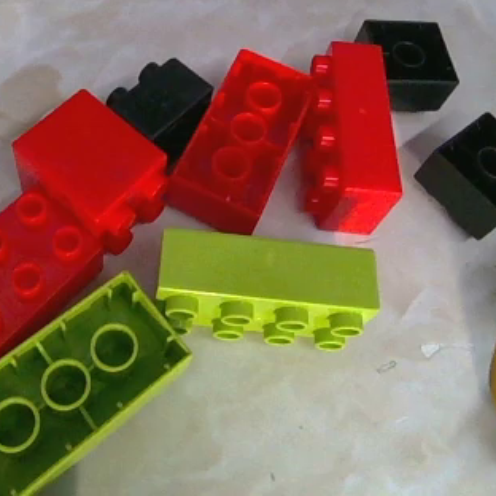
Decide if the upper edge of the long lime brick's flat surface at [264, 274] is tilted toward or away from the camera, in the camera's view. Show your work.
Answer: Normal (right, down, forward): (0.20, -0.38, -0.90)
Result: Away from the camera
